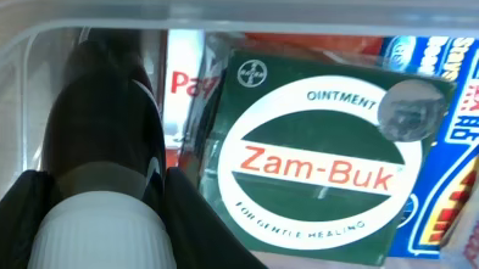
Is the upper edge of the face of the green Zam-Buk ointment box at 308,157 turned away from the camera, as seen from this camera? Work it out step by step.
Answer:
Normal (right, down, forward): [0.26, 0.39, -0.88]
Result: no
